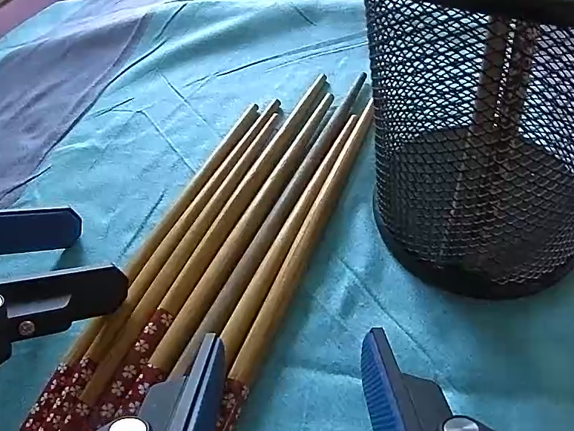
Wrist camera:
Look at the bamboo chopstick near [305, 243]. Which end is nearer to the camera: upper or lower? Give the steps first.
Ends: upper [372, 104]; lower [237, 381]
Axis, lower to upper (right, down, forward): x=0.39, y=-0.73, z=0.56
Result: Lower.
